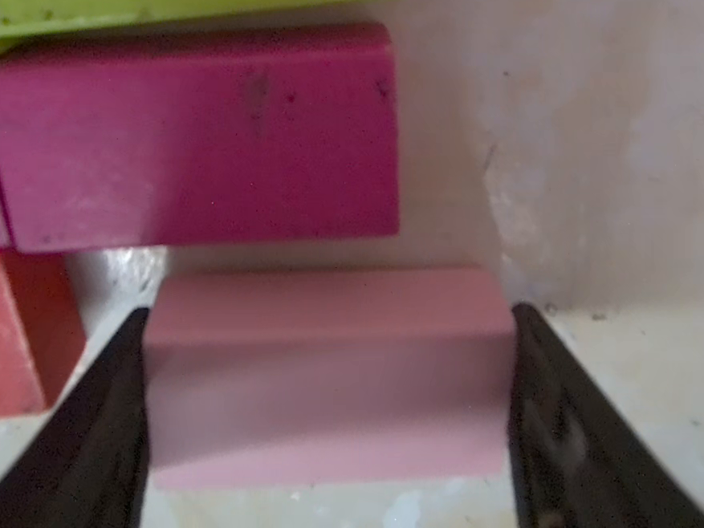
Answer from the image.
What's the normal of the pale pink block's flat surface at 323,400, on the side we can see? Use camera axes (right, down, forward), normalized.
x=0.09, y=0.57, z=-0.82
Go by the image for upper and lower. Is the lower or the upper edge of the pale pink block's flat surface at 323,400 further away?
The lower edge
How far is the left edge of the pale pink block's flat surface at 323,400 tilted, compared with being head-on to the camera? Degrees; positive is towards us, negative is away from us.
3
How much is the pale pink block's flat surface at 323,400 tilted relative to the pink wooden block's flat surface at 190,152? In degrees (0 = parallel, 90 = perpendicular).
3°
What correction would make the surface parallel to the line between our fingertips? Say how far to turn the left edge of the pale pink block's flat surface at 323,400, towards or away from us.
Turn it away from us by 2°
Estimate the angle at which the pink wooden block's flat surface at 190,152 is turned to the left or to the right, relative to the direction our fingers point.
To the left by 1°
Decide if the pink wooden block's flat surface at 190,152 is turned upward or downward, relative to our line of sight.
Downward
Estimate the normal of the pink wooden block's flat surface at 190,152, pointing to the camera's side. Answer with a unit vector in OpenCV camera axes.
x=0.04, y=0.58, z=-0.81
